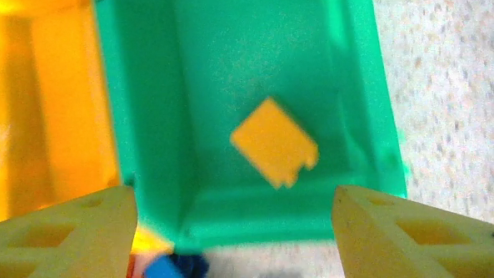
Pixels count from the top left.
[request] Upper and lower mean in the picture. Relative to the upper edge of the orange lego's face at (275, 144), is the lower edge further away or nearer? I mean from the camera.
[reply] further away
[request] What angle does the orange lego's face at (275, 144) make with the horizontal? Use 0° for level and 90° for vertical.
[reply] 0 deg
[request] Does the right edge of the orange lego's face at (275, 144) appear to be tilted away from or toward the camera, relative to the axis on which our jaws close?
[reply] toward
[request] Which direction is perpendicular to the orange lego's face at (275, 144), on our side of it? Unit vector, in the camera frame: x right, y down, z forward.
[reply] [-0.17, 0.20, -0.97]
